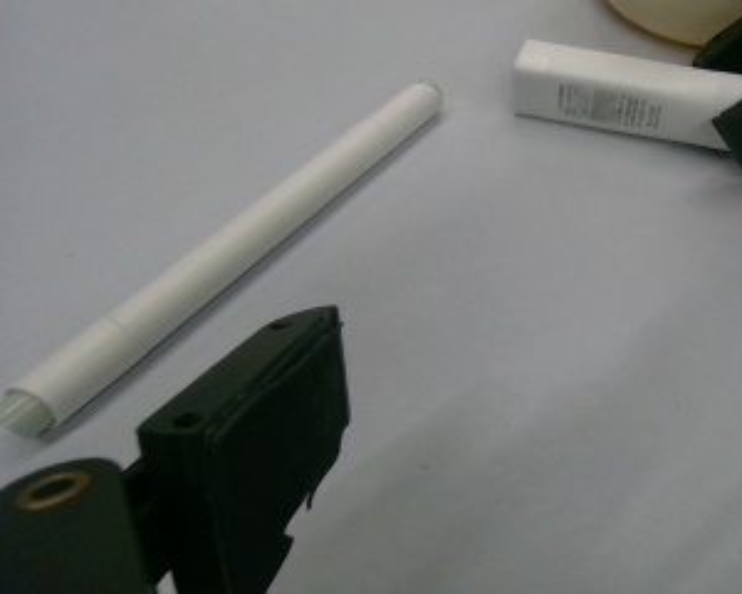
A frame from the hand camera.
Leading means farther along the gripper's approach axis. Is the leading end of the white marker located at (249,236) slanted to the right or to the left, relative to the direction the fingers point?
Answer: Right
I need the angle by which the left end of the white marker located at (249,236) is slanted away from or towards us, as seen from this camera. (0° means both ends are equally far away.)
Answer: Towards by 16°
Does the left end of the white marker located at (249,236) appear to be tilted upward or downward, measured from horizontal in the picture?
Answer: Down
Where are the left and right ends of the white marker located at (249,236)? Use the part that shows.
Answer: (5,429) and (437,86)
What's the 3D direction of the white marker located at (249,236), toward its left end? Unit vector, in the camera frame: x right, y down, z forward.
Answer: (-0.66, 0.69, -0.31)
